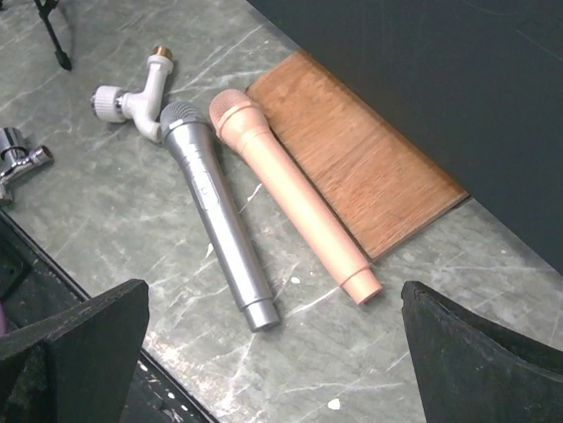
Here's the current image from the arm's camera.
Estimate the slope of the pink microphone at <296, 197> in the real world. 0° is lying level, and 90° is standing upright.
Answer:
5 deg
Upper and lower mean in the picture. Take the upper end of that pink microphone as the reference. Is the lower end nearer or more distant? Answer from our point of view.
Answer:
nearer
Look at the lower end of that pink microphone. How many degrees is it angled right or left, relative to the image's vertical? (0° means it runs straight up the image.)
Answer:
37 deg right
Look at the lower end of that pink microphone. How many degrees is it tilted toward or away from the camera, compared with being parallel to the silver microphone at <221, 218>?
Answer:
0 deg
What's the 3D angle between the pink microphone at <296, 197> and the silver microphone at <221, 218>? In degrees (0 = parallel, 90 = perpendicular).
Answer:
12 deg
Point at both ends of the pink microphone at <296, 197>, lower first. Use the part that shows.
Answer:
<372, 296> and <218, 94>
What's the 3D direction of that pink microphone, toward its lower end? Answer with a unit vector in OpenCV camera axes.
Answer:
x=0.56, y=0.75, z=-0.35
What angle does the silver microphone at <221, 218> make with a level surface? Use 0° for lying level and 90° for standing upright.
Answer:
5 deg
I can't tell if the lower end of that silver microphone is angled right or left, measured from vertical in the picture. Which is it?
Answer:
right
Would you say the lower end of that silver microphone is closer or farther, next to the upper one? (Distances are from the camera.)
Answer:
closer
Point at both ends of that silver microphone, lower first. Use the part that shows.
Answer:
<264, 330> and <176, 101>
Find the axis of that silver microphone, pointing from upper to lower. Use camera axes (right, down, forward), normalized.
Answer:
x=0.37, y=0.86, z=-0.34
